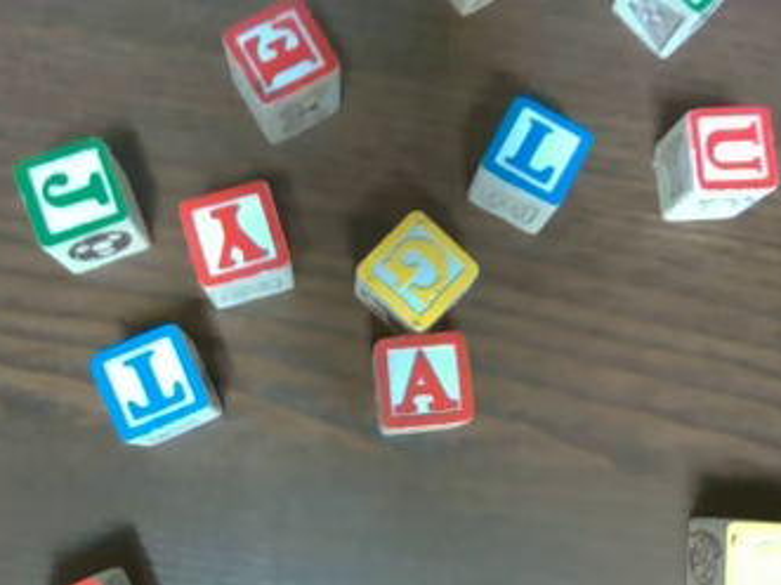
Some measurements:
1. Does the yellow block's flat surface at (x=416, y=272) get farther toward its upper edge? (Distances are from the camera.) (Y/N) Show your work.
Normal (right, down, forward): (0.05, -0.23, -0.97)
Result: Y
